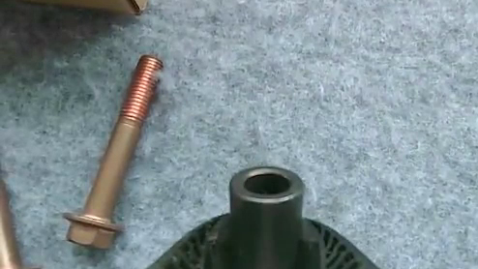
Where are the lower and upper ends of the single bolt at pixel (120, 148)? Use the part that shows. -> (85, 245) and (153, 56)
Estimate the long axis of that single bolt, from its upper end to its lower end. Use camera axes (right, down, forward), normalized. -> (-0.26, 0.93, -0.27)
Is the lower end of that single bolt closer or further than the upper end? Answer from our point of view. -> Closer.
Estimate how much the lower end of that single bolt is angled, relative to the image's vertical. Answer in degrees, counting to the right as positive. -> -20
